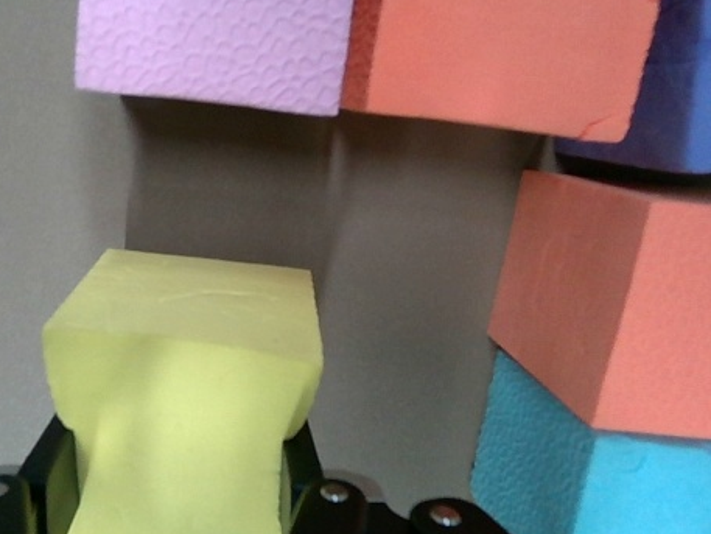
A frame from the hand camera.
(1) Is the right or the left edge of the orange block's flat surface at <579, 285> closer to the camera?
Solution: The right edge
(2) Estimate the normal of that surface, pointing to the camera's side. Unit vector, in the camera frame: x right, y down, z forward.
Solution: [-0.96, -0.09, -0.25]
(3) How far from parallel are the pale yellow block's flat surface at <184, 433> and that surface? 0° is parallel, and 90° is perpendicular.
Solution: 87 degrees
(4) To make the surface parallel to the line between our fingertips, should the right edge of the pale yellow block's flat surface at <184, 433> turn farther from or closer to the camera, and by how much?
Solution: Turn it farther from the camera by 3 degrees
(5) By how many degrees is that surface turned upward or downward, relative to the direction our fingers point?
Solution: Downward by 10 degrees
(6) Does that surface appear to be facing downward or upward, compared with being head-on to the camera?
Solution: Downward
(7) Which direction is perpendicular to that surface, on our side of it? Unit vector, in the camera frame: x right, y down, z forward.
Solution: [0.16, 0.31, -0.94]
